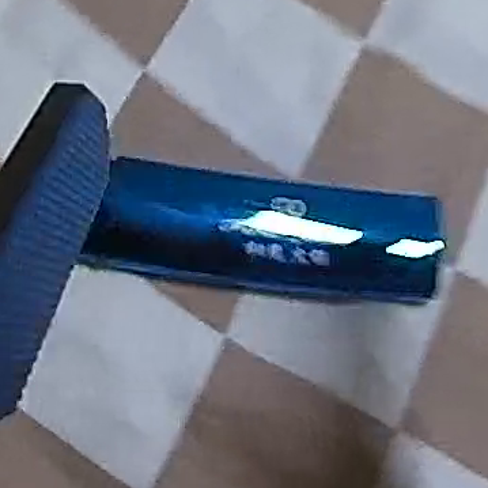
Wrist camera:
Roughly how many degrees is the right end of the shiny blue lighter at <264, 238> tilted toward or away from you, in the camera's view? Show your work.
Ends: right <445, 254>; left <84, 210>
Axis, left to right (right, down, forward): x=0.99, y=0.12, z=0.03
Result: Away by 3°
